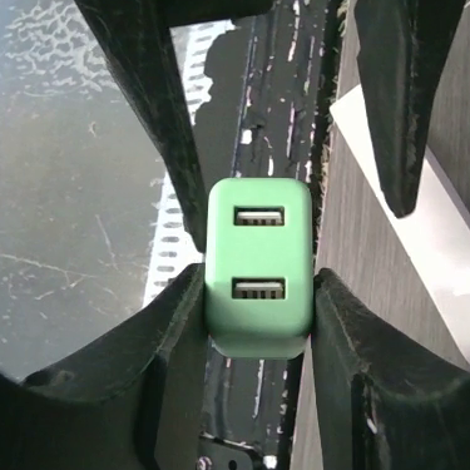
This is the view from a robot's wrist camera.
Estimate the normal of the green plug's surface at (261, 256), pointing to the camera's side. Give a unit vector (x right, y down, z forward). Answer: x=-0.07, y=-0.31, z=-0.95
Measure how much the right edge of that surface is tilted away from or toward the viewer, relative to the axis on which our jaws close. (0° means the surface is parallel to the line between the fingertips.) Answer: 1 deg toward.
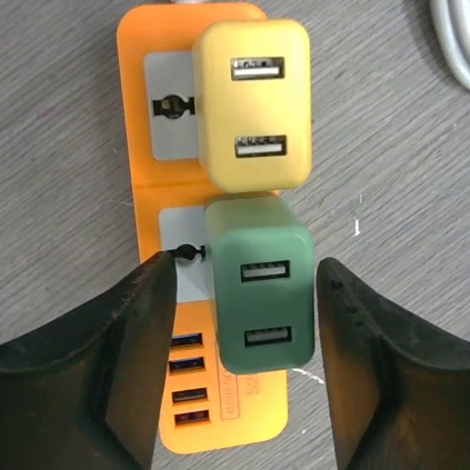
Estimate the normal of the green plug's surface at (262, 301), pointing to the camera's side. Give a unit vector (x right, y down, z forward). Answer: x=0.10, y=0.27, z=-0.96
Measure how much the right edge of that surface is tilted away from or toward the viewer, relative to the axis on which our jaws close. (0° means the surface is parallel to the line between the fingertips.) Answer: 8 deg away.
